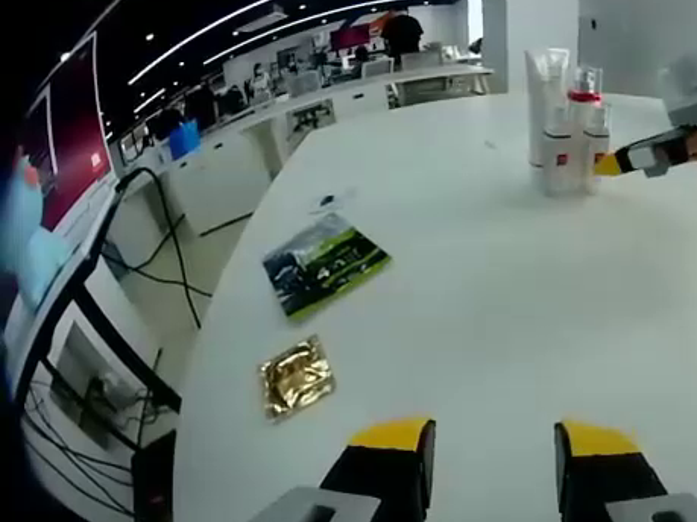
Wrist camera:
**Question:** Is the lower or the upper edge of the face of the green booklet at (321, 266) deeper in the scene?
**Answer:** the upper edge

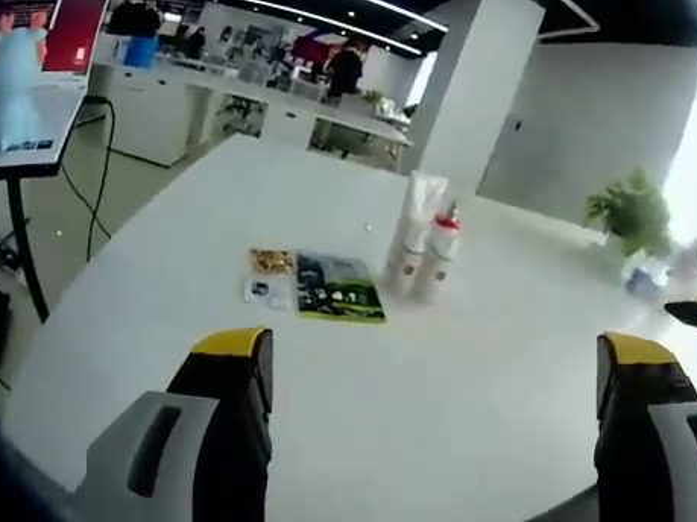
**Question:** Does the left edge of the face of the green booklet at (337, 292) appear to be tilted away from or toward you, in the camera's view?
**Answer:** toward me

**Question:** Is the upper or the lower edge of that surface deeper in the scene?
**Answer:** the upper edge

